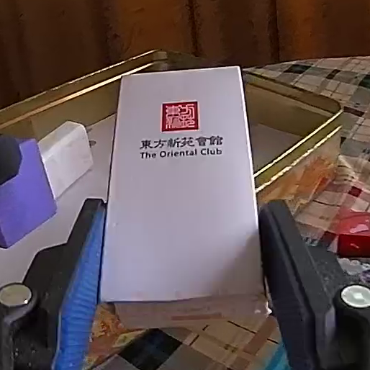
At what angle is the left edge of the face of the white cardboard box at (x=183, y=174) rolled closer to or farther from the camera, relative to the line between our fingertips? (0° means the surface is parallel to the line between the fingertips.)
8° farther.

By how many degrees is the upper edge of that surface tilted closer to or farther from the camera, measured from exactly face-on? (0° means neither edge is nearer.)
31° farther.

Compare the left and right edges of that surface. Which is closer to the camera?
Right.

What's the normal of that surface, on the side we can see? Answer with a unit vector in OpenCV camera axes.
x=-0.14, y=-0.49, z=-0.86

